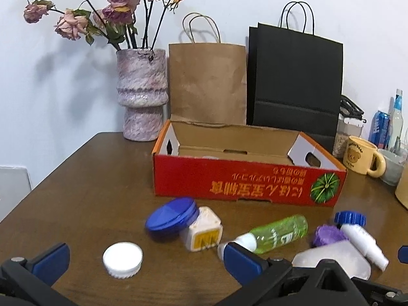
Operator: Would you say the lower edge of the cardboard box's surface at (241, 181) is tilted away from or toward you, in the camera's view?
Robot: Away from me
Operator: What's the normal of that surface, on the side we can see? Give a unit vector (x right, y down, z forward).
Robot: (0.03, 0.40, -0.92)
